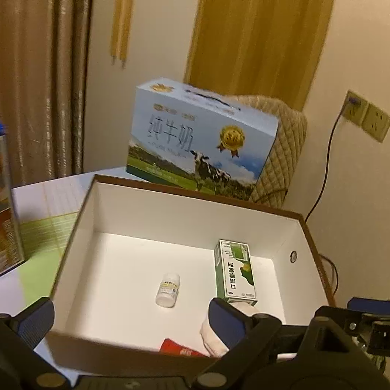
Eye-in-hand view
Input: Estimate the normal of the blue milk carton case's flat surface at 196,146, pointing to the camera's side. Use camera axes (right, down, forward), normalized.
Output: x=-0.33, y=0.46, z=-0.82
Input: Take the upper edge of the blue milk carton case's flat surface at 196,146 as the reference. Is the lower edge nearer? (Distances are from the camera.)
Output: No
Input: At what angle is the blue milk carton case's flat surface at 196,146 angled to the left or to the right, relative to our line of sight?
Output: To the left by 19°
